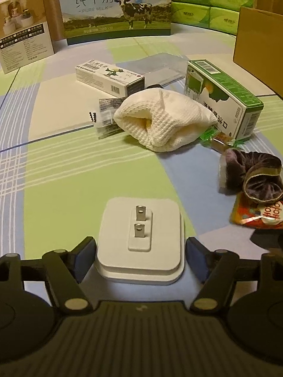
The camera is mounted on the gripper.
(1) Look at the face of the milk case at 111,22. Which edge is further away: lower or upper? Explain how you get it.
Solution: Normal (right, down, forward): [0.11, 0.81, -0.57]
Result: lower
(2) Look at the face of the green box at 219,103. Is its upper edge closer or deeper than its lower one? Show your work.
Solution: Normal (right, down, forward): [-0.92, 0.33, -0.21]
Result: closer
